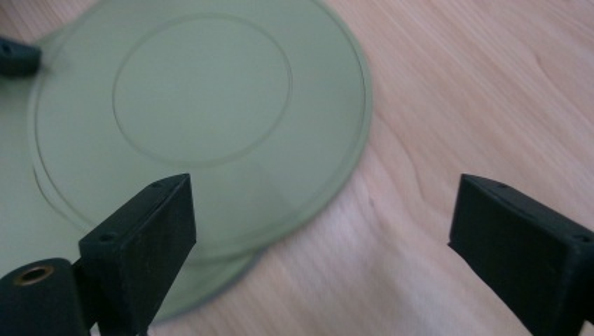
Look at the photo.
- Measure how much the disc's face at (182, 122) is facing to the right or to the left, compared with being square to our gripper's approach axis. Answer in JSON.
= {"direction": "right", "degrees": 3}
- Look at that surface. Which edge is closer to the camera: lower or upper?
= lower
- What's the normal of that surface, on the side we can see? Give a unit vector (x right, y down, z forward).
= [0.05, -0.31, -0.95]
